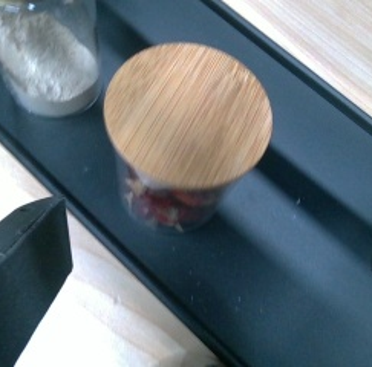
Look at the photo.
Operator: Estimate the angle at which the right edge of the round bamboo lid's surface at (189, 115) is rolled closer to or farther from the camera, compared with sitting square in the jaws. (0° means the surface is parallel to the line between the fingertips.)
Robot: 7° farther from the camera
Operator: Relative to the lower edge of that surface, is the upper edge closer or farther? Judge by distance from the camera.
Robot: farther
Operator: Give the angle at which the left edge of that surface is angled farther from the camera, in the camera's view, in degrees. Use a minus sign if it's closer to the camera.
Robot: -8
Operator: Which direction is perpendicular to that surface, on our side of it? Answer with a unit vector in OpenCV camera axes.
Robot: [0.11, -0.37, -0.92]
